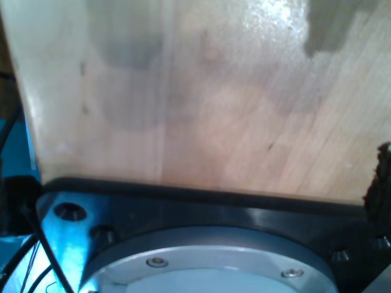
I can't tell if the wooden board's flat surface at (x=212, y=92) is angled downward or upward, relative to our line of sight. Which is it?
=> Down.
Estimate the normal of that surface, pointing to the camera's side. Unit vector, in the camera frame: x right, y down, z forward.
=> (-0.02, 0.69, -0.72)
